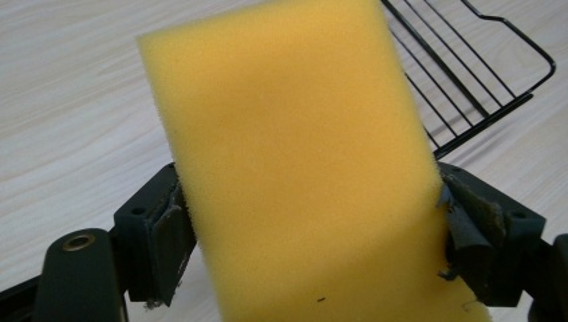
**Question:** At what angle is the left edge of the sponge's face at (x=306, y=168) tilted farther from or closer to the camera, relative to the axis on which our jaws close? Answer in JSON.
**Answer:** {"direction": "closer", "degrees": 5}

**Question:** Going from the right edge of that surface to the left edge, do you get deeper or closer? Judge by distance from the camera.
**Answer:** closer

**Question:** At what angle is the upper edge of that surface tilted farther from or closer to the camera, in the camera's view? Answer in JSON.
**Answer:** {"direction": "farther", "degrees": 3}

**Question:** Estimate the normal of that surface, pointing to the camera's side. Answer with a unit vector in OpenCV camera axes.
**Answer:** x=0.09, y=-0.08, z=-0.99

